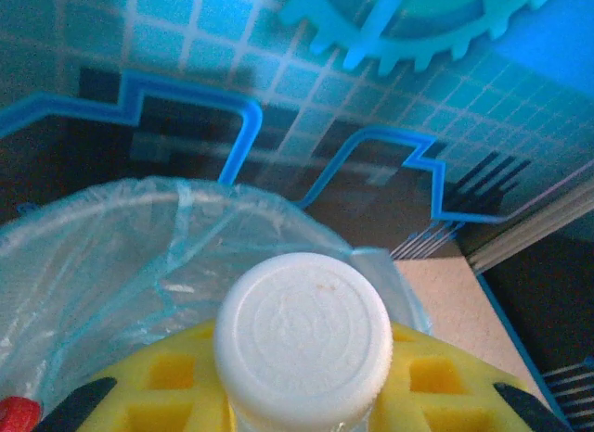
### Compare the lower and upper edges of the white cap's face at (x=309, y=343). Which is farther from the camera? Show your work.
Normal (right, down, forward): x=0.05, y=-0.59, z=-0.81
Result: upper

